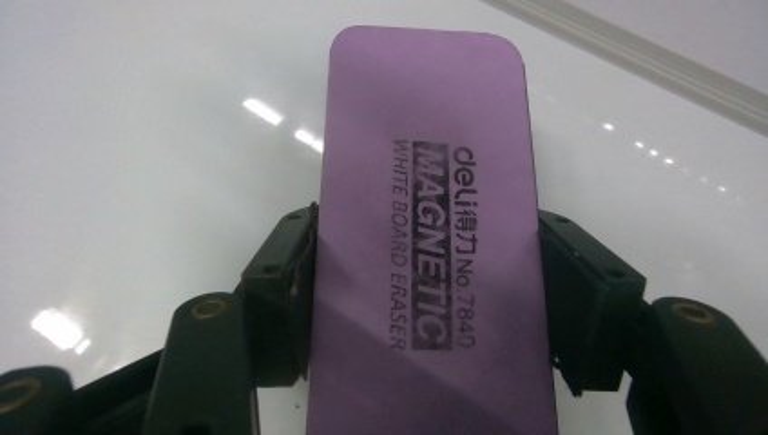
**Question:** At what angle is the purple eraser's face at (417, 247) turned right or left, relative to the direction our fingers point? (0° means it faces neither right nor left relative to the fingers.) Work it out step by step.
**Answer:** Normal (right, down, forward): (0.06, -0.23, -0.97)
Fingers: (-0.01, -0.31, 0.95)
Result: 4° right.

